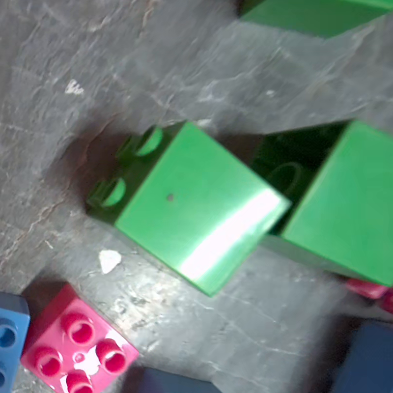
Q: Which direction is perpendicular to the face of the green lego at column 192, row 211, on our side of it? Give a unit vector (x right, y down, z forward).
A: x=0.47, y=0.08, z=-0.88
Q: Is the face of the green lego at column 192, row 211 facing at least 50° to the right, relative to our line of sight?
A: nope
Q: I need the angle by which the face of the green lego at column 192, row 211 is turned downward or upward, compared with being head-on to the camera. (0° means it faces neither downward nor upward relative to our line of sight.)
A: 8° down
